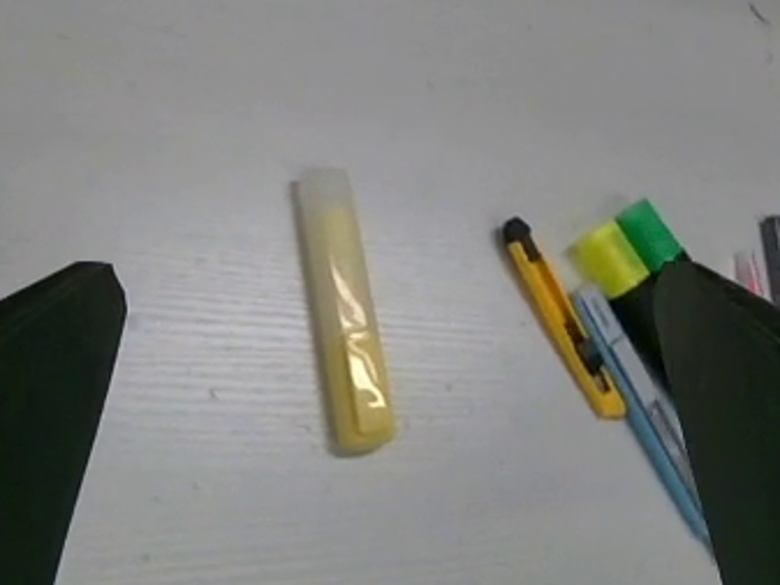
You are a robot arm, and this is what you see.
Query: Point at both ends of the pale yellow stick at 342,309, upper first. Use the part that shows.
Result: 319,169 and 367,454
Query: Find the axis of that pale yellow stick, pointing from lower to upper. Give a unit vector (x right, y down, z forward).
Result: (-0.18, -0.94, 0.28)
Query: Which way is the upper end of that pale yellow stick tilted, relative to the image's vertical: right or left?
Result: left
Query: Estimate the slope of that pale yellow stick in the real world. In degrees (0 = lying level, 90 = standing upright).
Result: 3°
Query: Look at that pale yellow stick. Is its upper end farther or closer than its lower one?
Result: farther
